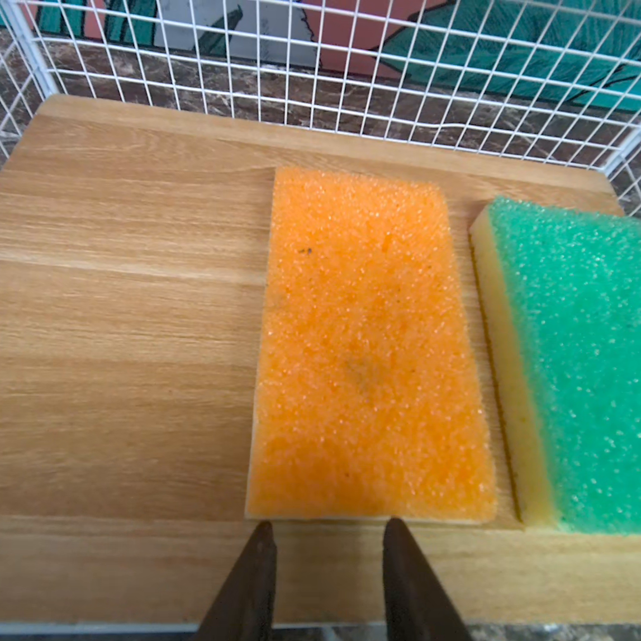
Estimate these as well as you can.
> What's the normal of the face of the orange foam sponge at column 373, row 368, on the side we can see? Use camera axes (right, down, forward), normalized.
x=0.14, y=-0.49, z=-0.86
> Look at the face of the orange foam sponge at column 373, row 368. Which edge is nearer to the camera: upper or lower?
Lower
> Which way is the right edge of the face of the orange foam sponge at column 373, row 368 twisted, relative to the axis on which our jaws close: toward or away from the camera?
Away
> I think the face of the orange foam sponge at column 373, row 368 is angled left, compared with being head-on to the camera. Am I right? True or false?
False
